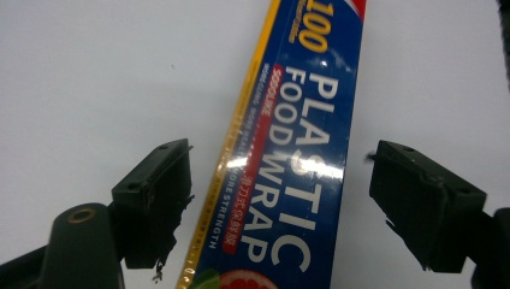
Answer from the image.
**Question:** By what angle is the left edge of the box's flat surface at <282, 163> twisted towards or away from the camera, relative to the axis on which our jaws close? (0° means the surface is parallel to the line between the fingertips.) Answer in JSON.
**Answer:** {"direction": "towards", "degrees": 1}

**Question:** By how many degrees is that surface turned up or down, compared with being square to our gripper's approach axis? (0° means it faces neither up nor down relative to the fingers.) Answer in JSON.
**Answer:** {"direction": "up", "degrees": 41}

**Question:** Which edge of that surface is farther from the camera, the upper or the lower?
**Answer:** upper

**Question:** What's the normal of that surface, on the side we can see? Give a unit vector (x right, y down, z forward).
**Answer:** [0.03, -0.39, -0.92]

